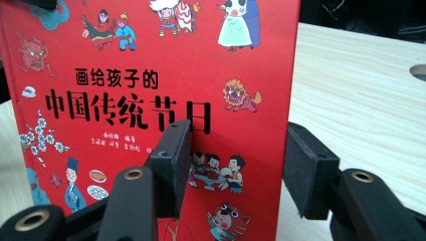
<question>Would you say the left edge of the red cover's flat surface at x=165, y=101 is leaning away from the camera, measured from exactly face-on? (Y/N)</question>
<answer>Y</answer>
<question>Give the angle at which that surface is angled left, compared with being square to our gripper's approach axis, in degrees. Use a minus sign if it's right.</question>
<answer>18</answer>
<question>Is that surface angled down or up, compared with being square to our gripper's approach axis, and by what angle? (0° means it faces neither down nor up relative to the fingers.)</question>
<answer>Up by 5 deg</answer>
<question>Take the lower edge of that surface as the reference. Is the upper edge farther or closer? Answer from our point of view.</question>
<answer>Closer</answer>
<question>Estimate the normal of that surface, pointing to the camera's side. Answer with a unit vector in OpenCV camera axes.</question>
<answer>[-0.31, 0.21, -0.93]</answer>
